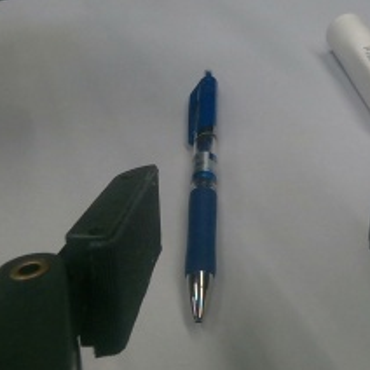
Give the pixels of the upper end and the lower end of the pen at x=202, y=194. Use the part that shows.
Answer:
x=203, y=72 and x=201, y=322
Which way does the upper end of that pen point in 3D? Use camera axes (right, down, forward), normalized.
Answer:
(0.04, -0.75, 0.66)
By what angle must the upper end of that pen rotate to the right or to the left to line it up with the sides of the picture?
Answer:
0 degrees
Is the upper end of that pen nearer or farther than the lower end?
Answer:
farther
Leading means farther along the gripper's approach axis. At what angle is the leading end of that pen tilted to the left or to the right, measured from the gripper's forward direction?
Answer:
left by 2 degrees
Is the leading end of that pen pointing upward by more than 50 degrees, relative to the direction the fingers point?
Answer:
no
